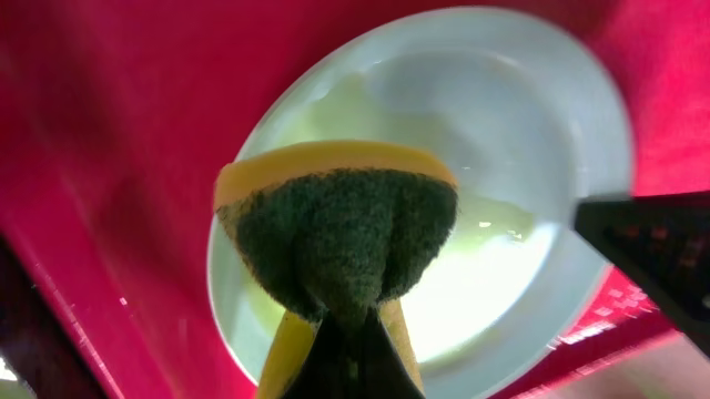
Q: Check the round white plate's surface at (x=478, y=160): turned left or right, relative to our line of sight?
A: Right
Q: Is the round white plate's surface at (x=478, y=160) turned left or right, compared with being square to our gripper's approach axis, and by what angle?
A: 14 degrees right
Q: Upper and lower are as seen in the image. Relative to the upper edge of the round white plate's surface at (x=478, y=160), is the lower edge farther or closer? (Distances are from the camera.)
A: Farther
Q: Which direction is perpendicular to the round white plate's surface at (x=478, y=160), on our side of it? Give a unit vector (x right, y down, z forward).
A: x=0.24, y=0.36, z=-0.90
